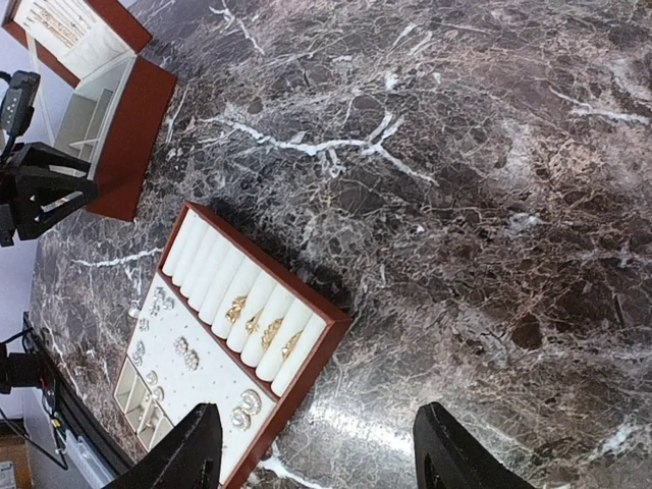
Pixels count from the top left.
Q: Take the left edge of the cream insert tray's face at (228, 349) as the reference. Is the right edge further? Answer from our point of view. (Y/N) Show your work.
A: Normal (right, down, forward): x=-0.48, y=-0.17, z=-0.86
Result: N
